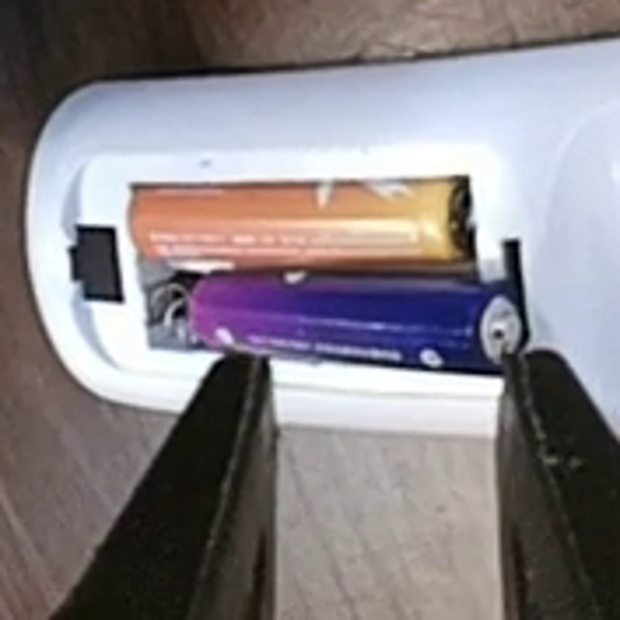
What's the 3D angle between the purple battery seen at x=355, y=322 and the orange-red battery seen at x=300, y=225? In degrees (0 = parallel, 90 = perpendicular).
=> 4 deg
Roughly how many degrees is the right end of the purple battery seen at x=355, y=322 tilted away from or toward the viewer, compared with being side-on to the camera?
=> 32 deg toward
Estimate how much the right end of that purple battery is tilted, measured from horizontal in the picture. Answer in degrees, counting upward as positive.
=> -4
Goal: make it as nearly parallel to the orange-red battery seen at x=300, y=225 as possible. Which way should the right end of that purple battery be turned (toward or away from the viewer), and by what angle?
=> Turn it 3 deg away from the viewer
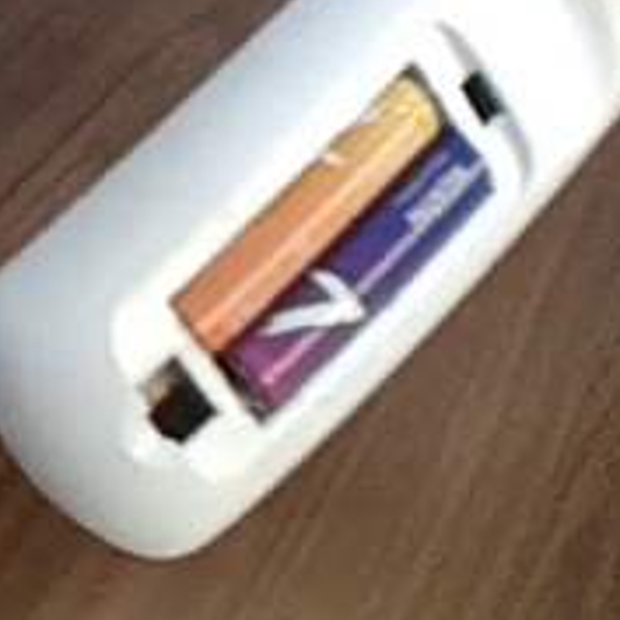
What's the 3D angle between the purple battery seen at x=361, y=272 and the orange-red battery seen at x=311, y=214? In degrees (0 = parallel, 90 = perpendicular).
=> 1 deg
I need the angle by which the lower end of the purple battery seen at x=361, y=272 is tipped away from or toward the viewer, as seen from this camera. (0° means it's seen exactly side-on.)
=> 18 deg toward
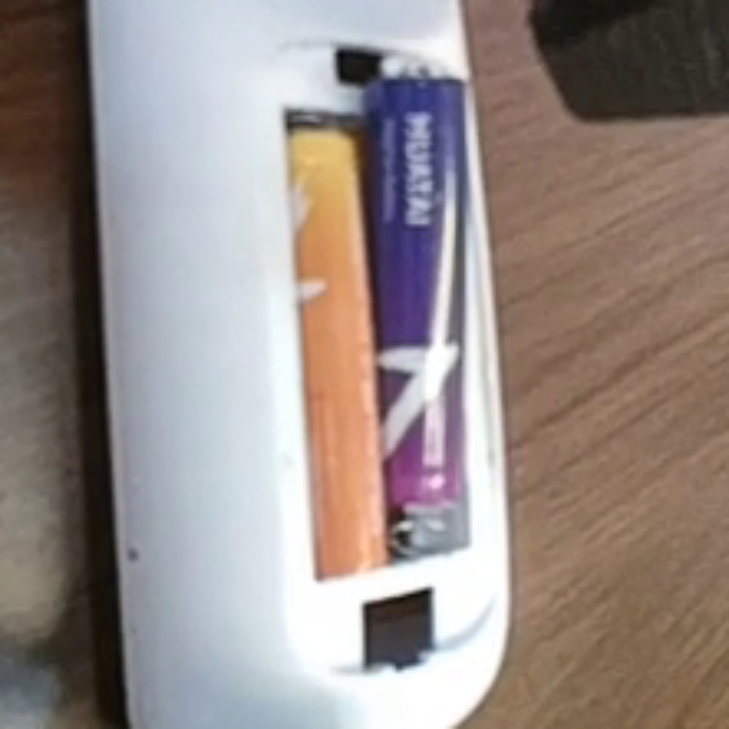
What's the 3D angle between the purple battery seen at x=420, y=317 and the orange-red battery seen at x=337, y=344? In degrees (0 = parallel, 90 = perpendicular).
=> 6 deg
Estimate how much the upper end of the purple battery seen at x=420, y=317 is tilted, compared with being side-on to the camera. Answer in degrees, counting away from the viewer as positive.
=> -2
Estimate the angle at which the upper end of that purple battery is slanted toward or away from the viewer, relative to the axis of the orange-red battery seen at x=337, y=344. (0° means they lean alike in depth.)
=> 5 deg toward
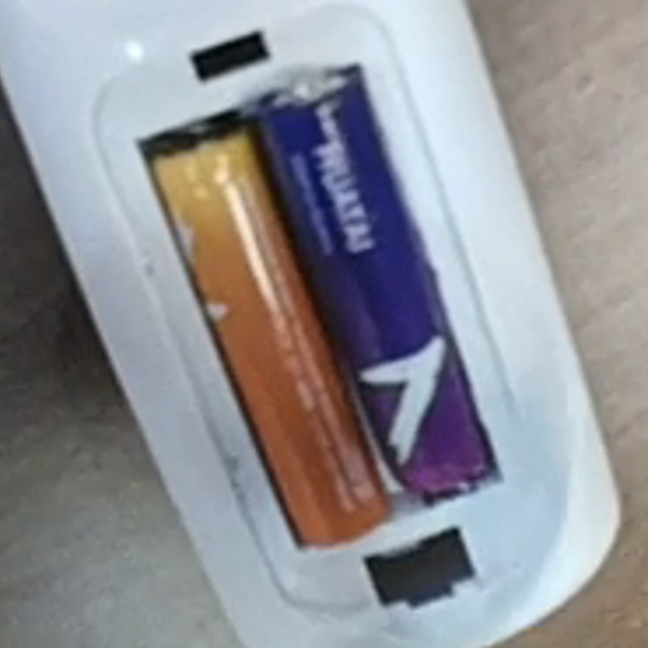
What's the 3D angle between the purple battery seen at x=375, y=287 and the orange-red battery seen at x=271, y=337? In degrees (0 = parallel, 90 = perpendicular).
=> 1 deg
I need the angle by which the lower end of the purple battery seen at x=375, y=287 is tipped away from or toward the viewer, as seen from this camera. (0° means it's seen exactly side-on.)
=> 21 deg away
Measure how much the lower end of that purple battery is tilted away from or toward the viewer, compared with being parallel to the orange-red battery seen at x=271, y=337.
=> 0 deg
